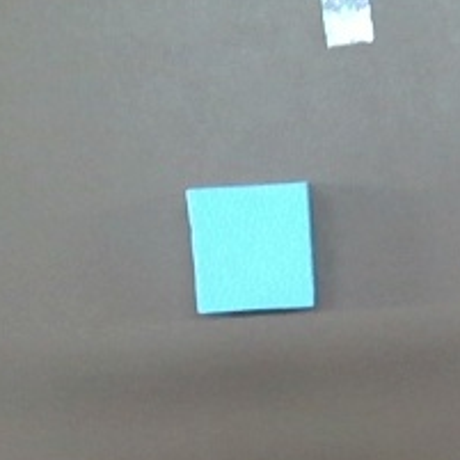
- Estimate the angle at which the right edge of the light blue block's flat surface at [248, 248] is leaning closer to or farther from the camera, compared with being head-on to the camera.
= closer to the camera by 4 degrees
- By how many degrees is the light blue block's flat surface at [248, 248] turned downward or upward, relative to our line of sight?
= downward by 3 degrees
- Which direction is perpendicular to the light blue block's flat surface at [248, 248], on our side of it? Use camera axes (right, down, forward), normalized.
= [-0.10, 0.04, -0.99]
